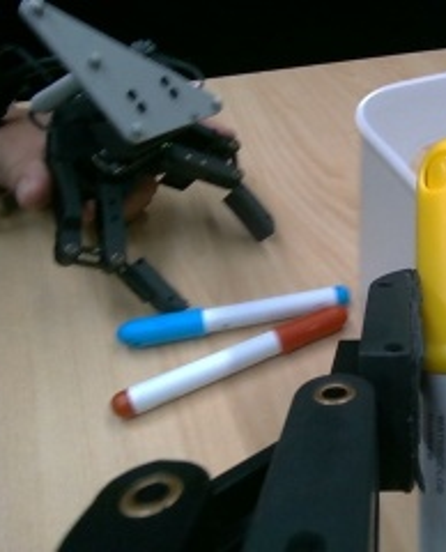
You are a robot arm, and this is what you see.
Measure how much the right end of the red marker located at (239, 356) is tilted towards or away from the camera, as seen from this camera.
6° away

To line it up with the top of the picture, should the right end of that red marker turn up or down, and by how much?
turn it 22° down

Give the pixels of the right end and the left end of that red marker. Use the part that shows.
(347, 313) and (112, 408)

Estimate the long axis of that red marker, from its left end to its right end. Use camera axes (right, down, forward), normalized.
[0.94, -0.33, 0.12]

